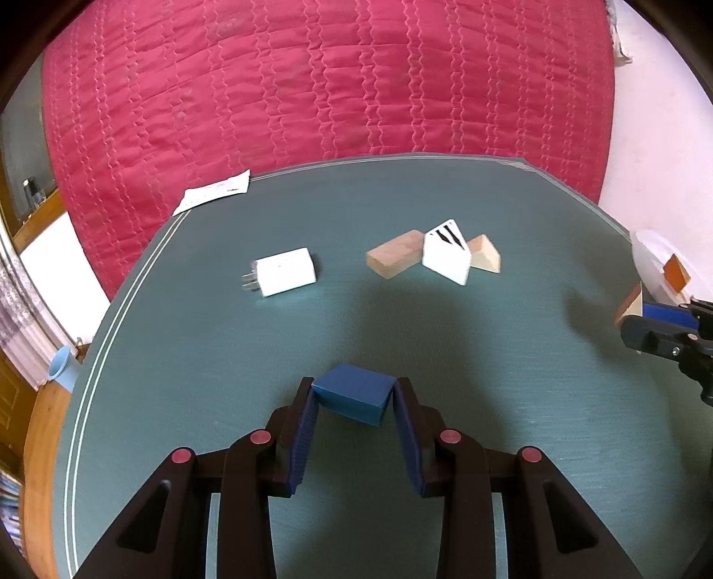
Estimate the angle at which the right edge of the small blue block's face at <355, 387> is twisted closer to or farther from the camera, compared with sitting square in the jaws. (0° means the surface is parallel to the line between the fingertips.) Farther from the camera by 8°
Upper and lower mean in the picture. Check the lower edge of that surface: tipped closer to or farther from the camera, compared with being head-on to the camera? Closer to the camera
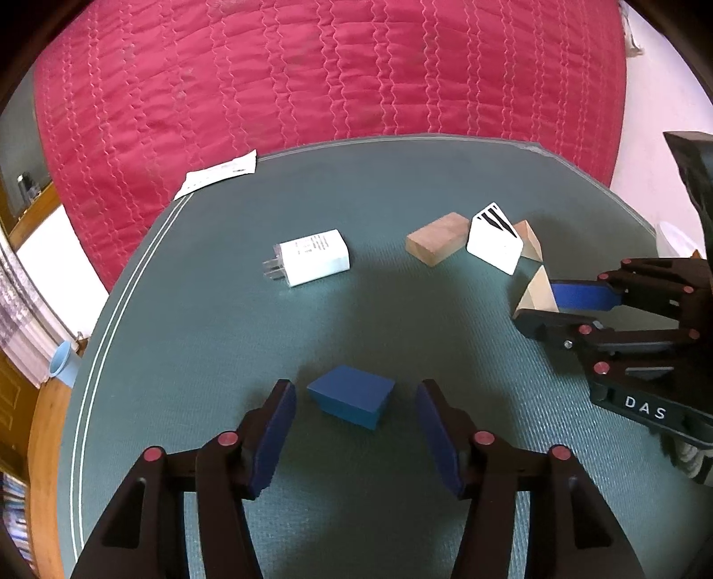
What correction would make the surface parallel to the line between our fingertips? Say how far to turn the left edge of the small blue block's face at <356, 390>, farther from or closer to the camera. Turn it closer to the camera by 2°
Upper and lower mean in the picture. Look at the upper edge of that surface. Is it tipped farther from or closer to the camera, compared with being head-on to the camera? Farther from the camera
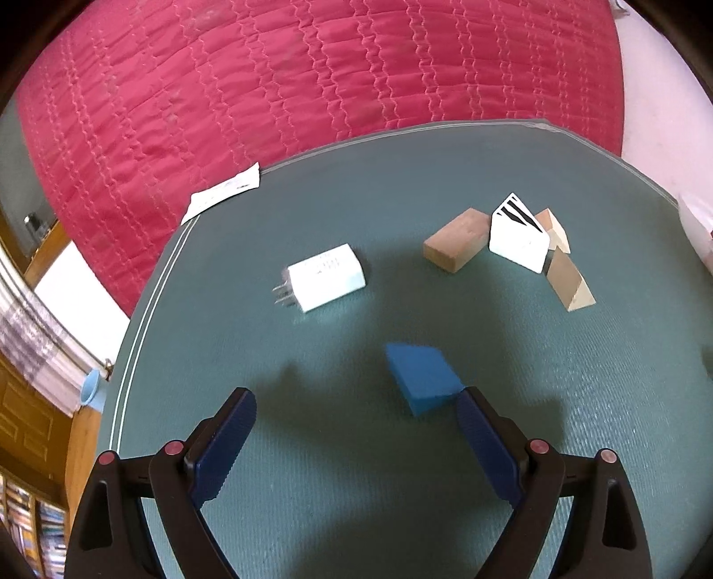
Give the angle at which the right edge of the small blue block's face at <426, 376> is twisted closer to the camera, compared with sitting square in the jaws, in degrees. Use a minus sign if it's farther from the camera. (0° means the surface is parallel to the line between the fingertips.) -10
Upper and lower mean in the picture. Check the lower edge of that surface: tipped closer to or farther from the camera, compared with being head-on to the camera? Closer to the camera
